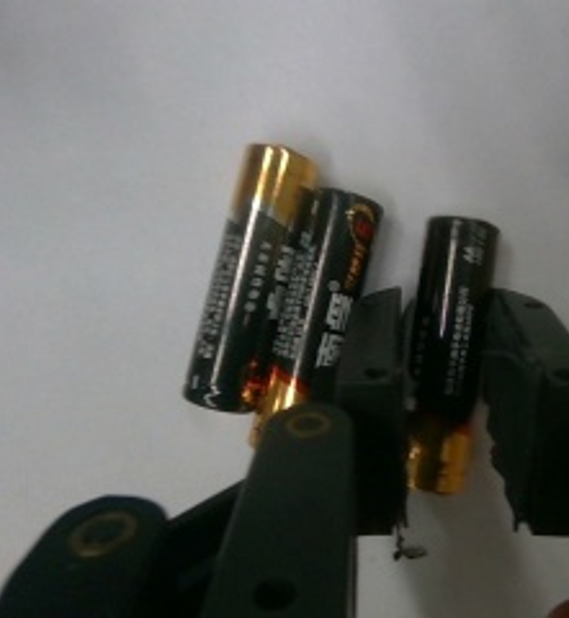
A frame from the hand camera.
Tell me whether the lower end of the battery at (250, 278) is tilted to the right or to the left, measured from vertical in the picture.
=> to the left
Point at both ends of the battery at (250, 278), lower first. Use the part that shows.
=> (213, 408) and (287, 148)
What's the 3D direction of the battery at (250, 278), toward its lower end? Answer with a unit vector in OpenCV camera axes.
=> x=-0.27, y=0.96, z=0.01
